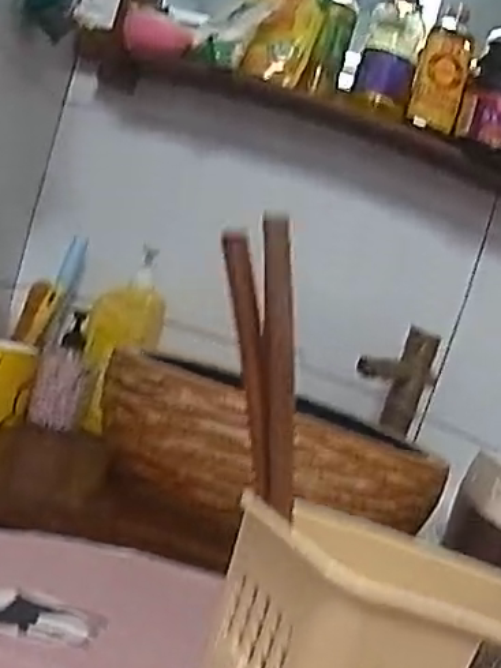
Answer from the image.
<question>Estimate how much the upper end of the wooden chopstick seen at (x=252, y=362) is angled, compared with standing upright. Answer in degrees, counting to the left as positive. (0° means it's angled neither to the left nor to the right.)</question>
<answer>23</answer>
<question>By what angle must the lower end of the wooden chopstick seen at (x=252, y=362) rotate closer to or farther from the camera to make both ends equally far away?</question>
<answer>turn it farther from the camera by 3°</answer>
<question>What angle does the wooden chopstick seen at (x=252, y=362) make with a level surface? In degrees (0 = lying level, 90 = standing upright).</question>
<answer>67°</answer>
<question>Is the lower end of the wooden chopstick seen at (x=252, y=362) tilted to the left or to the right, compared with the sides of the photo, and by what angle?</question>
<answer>to the right by 7°</answer>
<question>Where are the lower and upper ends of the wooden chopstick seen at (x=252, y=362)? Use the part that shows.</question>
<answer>(x=265, y=496) and (x=234, y=229)</answer>
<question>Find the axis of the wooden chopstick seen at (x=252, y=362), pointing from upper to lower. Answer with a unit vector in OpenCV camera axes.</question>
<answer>x=0.08, y=0.99, z=-0.08</answer>
